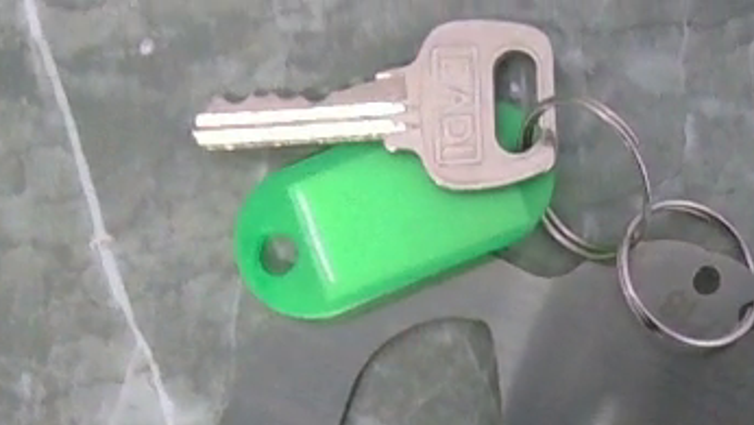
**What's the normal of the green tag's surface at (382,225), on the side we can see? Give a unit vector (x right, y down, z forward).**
[-0.24, -0.22, -0.95]

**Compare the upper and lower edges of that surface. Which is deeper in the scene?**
upper

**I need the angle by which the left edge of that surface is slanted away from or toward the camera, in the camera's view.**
away by 14 deg

